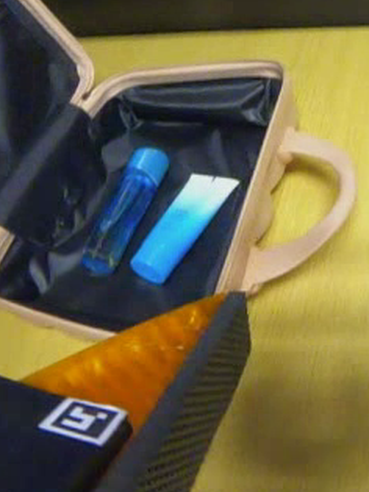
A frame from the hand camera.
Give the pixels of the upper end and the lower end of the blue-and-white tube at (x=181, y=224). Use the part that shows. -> (x=221, y=170) and (x=142, y=278)
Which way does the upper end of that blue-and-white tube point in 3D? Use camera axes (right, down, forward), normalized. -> (0.45, -0.73, 0.51)
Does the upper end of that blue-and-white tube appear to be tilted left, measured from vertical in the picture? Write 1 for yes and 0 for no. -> 0
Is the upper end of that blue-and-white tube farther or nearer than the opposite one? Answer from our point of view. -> Farther
